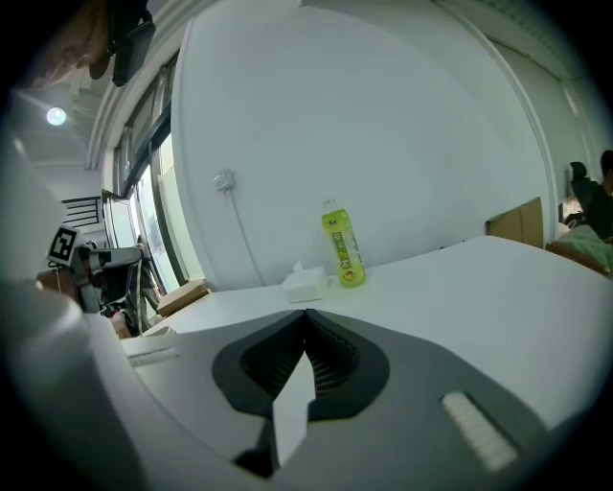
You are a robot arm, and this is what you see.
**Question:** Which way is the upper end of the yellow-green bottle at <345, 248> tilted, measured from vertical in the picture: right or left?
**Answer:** left

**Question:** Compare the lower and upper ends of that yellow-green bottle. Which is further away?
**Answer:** lower

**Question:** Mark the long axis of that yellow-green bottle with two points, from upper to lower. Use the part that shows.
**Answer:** <333, 210> and <355, 287>

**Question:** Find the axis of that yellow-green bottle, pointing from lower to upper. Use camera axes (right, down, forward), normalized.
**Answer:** [-0.31, -0.94, -0.13]

